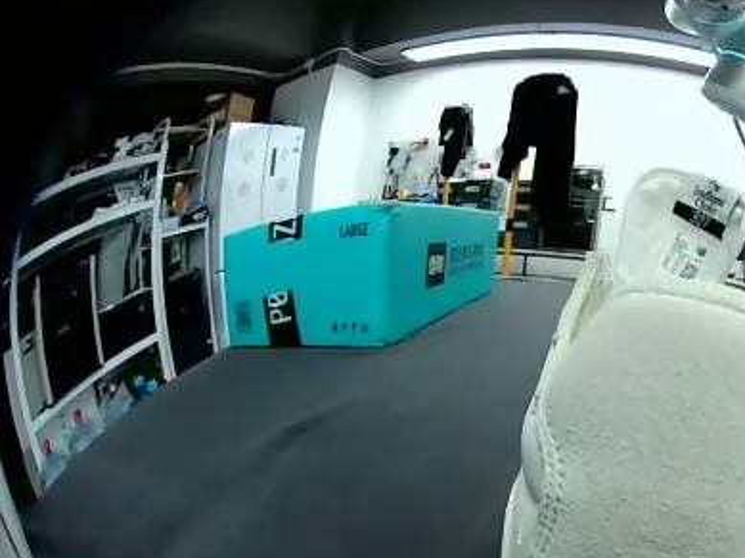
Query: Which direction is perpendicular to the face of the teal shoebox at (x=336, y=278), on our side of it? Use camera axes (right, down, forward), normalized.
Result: x=-0.52, y=0.15, z=-0.84
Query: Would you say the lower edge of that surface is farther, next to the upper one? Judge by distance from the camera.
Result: yes
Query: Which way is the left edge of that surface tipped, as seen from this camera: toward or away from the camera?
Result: away from the camera
